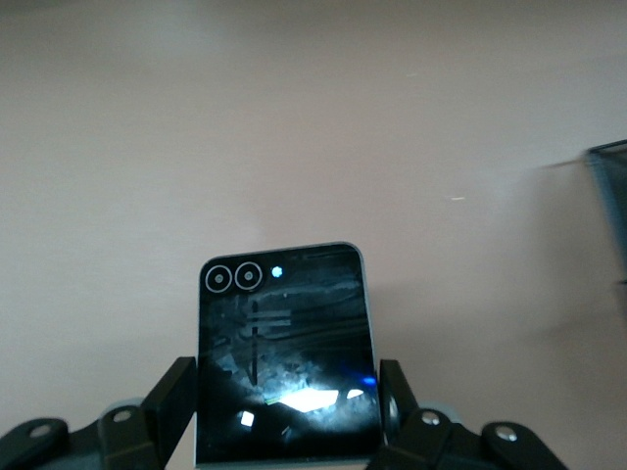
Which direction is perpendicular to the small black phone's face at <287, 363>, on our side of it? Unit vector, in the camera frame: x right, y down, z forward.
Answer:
(-0.10, -0.34, -0.93)
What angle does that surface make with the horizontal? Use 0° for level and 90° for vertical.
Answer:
15 degrees.
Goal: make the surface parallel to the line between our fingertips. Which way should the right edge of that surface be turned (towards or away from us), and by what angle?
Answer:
Turn it 5 degrees away from us.
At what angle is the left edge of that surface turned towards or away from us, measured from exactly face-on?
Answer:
9 degrees away.
